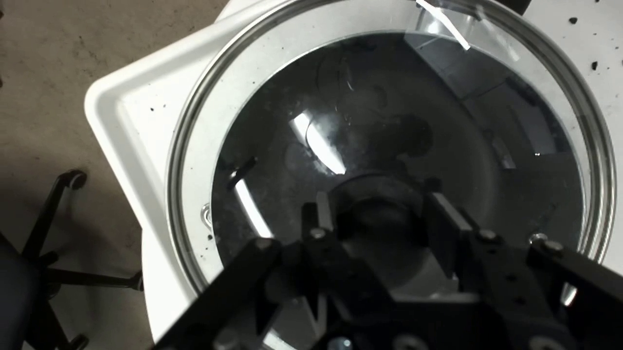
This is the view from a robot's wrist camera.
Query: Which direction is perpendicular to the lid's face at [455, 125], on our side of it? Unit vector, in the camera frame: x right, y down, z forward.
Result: x=-0.07, y=0.01, z=-1.00
